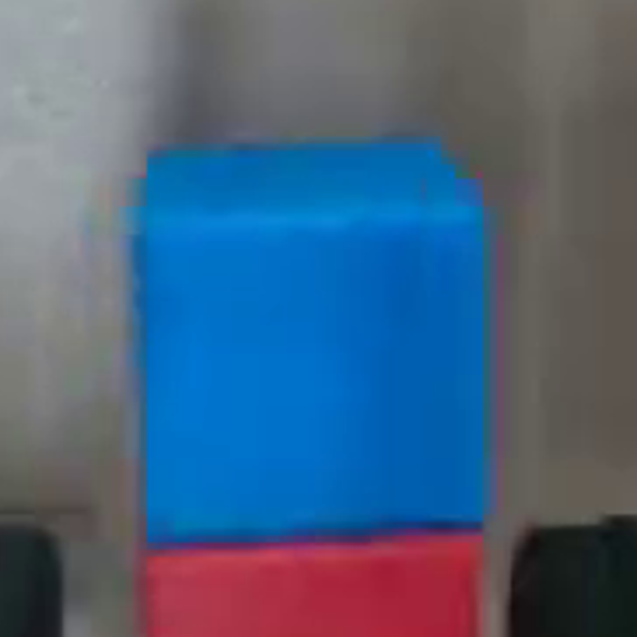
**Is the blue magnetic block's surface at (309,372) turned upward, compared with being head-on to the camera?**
no

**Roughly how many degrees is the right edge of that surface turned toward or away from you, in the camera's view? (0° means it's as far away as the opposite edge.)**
2 degrees away

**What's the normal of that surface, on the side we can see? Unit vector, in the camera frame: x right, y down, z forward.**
(0.05, 0.22, -0.98)

